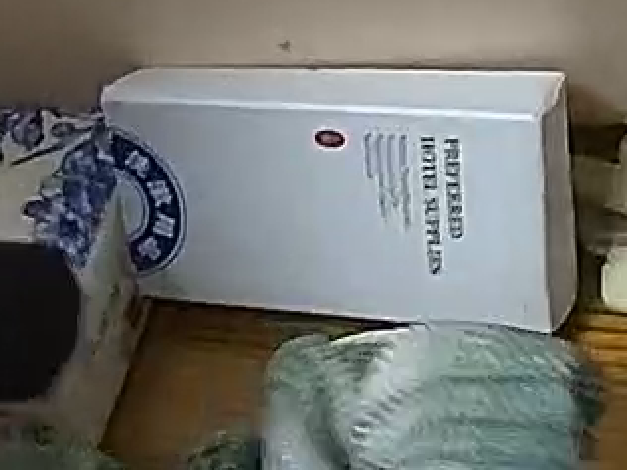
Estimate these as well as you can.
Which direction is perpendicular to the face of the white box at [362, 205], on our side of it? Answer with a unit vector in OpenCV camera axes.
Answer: x=-0.35, y=0.40, z=-0.85
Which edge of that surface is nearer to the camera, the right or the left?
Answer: right
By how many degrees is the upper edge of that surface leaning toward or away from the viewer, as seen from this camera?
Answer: toward by 24 deg
